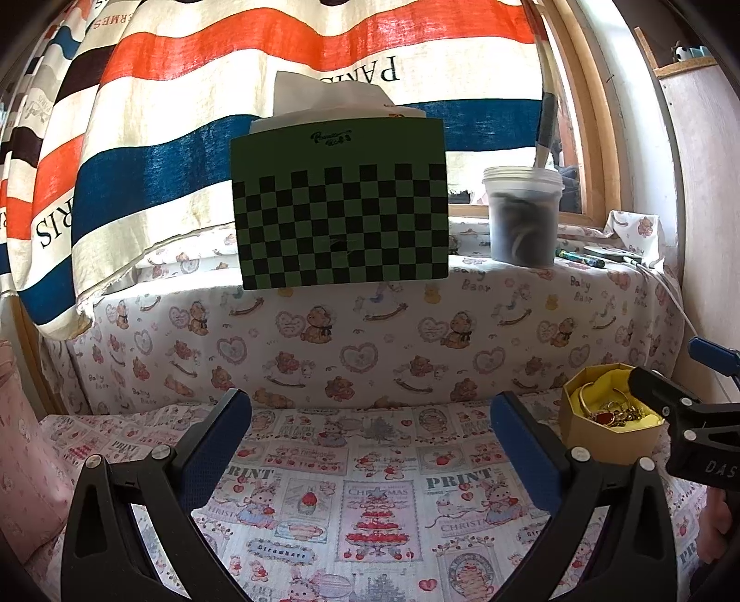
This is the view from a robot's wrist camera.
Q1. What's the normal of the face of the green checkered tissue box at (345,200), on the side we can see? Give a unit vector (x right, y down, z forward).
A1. [0.01, 0.33, -0.95]

